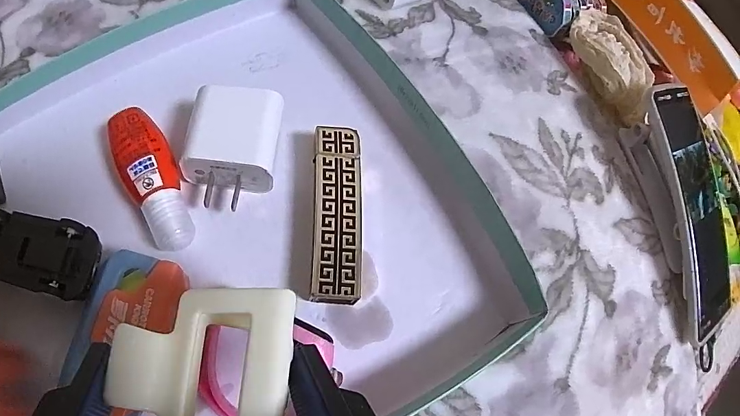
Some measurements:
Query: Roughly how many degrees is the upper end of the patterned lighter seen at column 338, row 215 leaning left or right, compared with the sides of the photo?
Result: Right by 2 degrees
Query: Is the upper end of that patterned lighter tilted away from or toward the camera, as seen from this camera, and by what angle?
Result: Away by 23 degrees
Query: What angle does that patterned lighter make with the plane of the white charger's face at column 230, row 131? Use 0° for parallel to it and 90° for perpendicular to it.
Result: 0 degrees
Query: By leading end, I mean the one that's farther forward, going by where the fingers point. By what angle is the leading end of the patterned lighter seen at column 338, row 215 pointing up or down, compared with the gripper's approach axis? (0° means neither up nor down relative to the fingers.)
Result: Up by 58 degrees
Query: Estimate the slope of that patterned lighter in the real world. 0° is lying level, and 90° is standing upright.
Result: 1 degree
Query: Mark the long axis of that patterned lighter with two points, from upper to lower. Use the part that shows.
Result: column 339, row 126 and column 333, row 304
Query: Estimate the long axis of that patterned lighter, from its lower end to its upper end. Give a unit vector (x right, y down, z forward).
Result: (0.00, -0.92, 0.40)
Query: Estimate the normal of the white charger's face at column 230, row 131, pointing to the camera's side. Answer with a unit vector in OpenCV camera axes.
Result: (0.24, -0.38, -0.89)
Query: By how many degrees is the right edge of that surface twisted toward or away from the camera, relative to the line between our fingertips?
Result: Toward by 8 degrees
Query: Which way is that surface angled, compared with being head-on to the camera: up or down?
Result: Up
